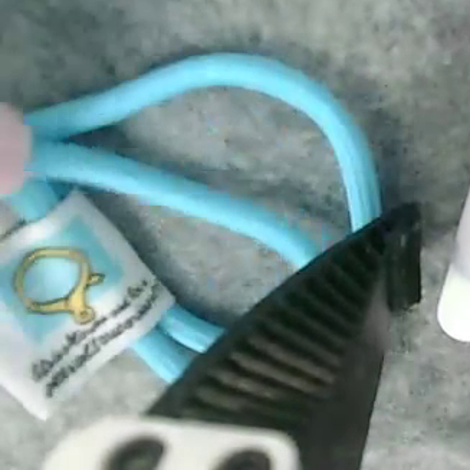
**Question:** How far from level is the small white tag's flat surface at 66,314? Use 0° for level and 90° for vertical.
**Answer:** 40 deg.

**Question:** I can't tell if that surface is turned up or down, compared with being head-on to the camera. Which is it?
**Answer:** Down.

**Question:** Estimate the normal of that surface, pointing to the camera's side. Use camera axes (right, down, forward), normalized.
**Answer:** (0.28, 0.15, -0.95)

